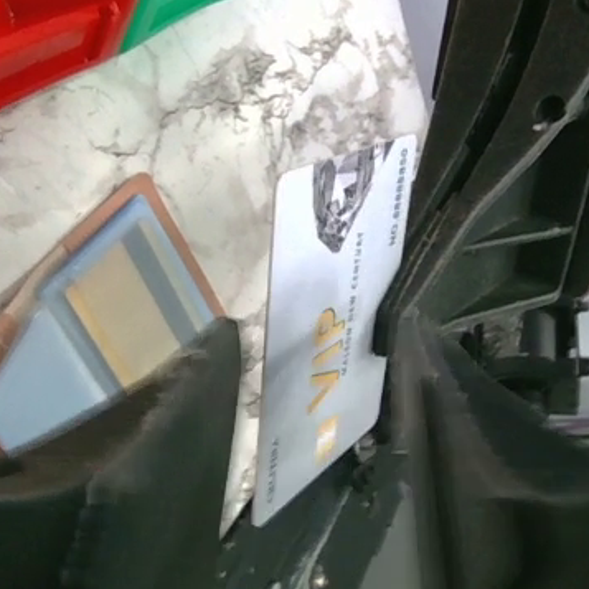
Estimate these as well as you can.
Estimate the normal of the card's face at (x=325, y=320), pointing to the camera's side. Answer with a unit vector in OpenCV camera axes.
[0.77, 0.34, -0.54]
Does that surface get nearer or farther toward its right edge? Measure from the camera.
farther
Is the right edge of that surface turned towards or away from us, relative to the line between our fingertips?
away
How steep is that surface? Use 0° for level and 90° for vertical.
26°
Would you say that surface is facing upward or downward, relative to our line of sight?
down
